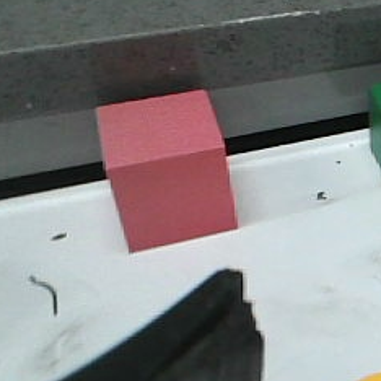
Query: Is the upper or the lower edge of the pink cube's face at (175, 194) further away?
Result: lower
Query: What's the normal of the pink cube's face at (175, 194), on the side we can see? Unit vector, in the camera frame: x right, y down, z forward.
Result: x=0.15, y=0.62, z=-0.77
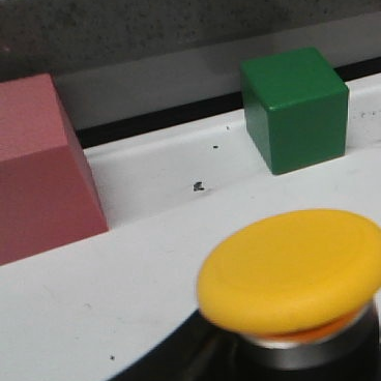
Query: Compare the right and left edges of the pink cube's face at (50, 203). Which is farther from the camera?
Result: right
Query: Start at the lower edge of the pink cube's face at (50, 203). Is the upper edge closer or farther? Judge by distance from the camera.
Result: closer
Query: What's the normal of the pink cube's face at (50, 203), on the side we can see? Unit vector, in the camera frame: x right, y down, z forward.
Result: x=0.27, y=0.65, z=-0.71
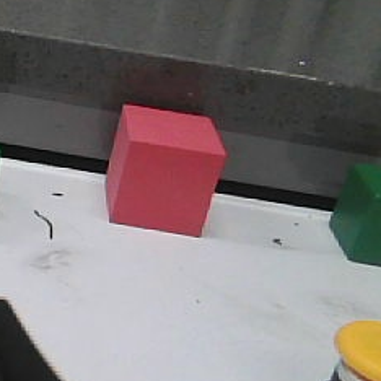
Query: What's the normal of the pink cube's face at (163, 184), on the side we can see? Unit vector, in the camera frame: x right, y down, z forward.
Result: x=0.10, y=0.48, z=-0.87
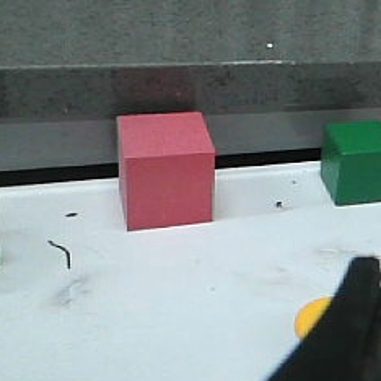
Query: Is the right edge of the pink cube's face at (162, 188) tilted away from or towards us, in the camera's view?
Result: away
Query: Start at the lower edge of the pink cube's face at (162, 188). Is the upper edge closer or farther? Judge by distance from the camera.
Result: closer
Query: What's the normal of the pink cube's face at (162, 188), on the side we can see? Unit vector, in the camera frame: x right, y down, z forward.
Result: x=0.14, y=0.56, z=-0.81
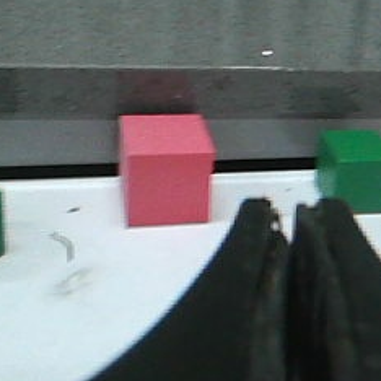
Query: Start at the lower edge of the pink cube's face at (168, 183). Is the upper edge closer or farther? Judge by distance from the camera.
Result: closer
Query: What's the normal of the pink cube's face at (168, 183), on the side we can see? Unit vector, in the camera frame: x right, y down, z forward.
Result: x=0.13, y=0.54, z=-0.83
